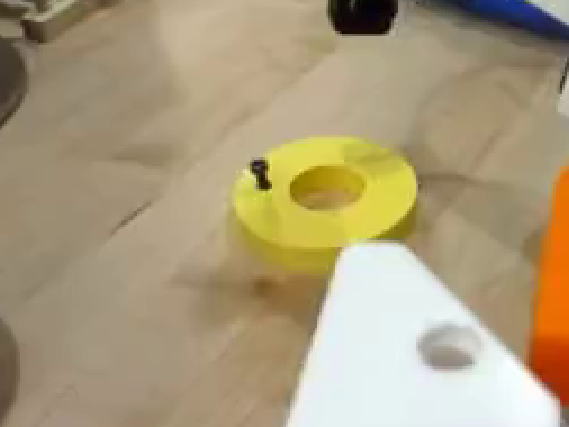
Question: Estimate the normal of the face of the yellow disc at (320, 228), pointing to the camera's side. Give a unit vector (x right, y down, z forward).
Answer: (-0.10, -0.76, -0.65)

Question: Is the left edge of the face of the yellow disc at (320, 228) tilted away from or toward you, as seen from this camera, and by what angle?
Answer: Away from me by 7 degrees.

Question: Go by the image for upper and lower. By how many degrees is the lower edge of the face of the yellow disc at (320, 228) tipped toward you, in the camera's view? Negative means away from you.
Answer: 48

